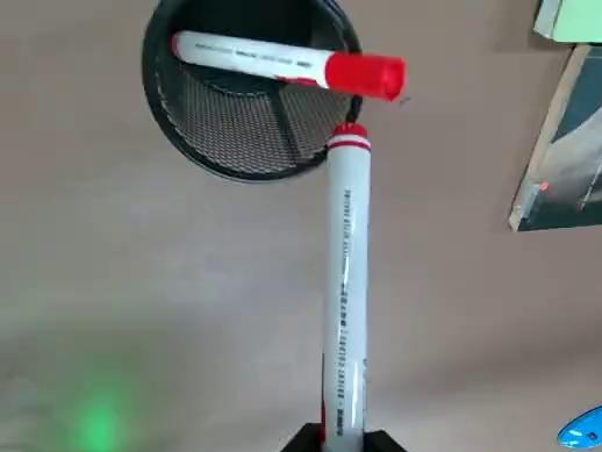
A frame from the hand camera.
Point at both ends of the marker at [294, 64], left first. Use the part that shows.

[172, 43] and [404, 83]

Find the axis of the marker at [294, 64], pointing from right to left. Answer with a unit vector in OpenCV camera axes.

(-0.72, -0.29, 0.63)

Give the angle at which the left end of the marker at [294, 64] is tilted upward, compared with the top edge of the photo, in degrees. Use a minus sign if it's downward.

10

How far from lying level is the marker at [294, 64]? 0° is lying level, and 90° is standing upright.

52 deg

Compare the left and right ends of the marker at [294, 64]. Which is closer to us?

right

